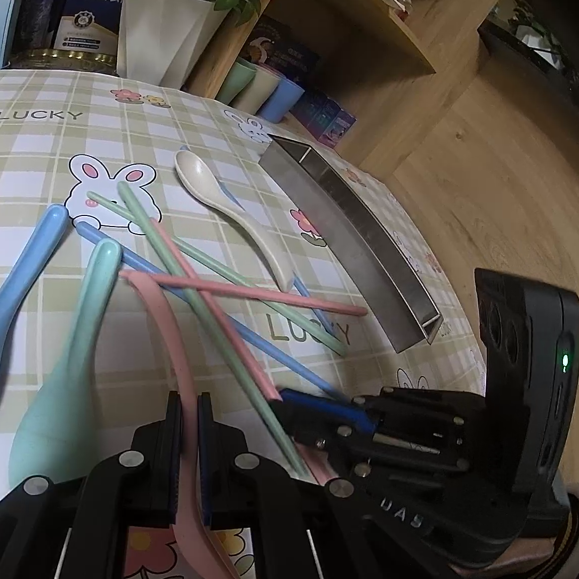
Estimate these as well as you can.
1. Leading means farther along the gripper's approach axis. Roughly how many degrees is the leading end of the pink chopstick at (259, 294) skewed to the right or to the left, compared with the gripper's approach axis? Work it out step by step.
Ends: right (367, 313); left (151, 278)
Axis, left to right (right, down, forward): [0.75, 0.14, 0.65]
Fingers: [-0.33, -0.17, 0.93]
Result: Right by 70 degrees
